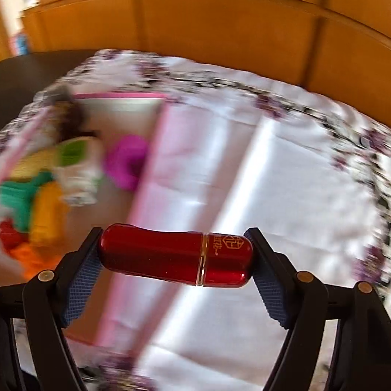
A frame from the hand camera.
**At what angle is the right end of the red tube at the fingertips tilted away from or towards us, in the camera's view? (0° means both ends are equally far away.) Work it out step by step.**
Ends: right <251, 264>; left <98, 244>
Axis, left to right (right, down, forward): (0.99, 0.11, 0.00)
Result: 4 degrees towards us.

